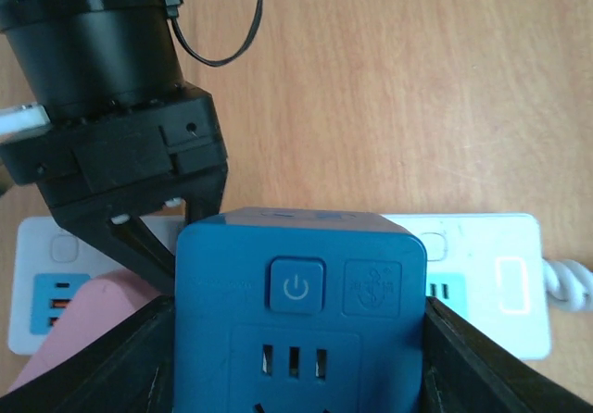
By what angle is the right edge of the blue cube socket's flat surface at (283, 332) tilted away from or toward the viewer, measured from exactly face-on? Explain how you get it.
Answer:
Normal (right, down, forward): x=-0.04, y=0.05, z=-1.00
Result: 5 deg toward the viewer
